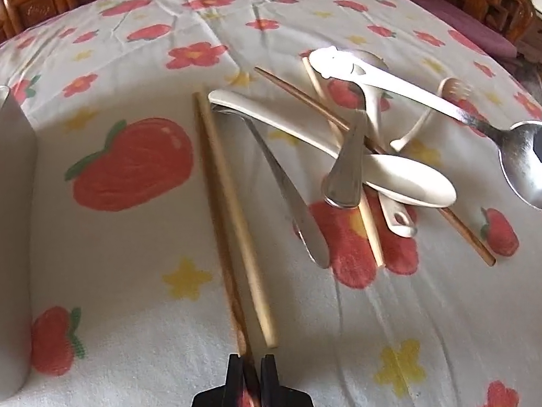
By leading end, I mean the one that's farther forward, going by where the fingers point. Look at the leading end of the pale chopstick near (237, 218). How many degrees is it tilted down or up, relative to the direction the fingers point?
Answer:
53 degrees up
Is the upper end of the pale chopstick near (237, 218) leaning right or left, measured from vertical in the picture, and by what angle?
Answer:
16 degrees left
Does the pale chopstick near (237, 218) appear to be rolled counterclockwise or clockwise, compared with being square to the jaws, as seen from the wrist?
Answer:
counterclockwise
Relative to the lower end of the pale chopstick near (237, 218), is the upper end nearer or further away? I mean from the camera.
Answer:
further away
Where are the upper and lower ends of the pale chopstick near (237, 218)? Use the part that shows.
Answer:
(199, 91) and (274, 347)
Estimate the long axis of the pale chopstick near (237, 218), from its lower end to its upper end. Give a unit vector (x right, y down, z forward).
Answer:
(-0.28, -0.78, 0.56)
